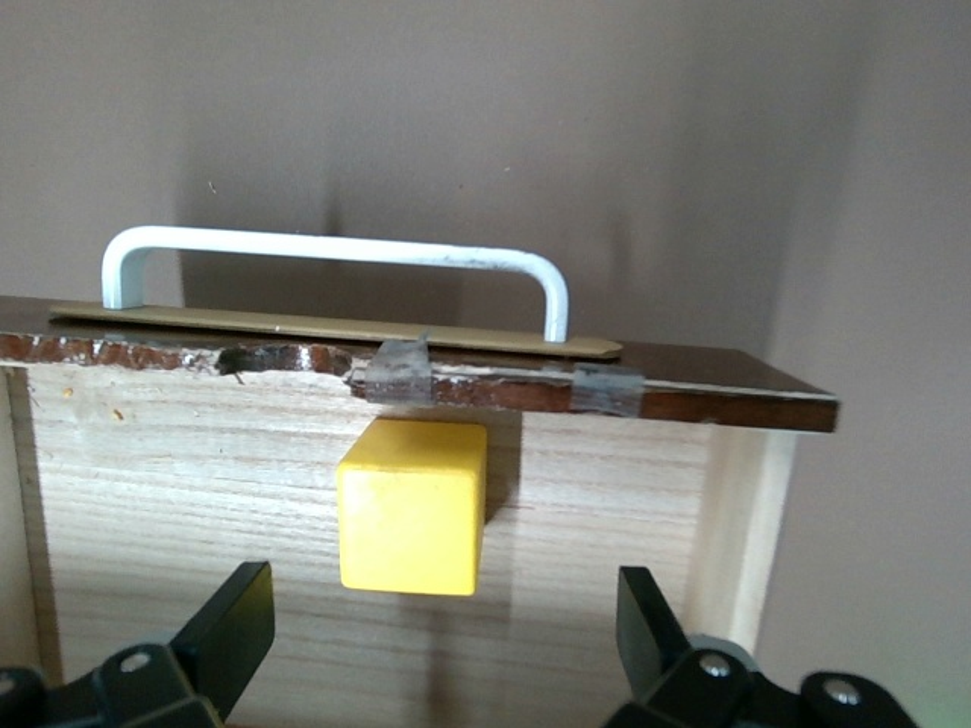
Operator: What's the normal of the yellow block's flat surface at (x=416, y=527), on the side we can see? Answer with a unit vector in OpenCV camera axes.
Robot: [-0.04, 0.22, -0.98]
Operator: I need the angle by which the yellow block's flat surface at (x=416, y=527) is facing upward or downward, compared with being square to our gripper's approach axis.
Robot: 6° down
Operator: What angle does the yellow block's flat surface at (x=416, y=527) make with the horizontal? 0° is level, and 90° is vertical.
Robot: 3°
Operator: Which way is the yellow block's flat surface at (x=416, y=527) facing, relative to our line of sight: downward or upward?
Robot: down
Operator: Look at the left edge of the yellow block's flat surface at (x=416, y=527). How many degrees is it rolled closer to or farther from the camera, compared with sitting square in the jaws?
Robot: 2° farther
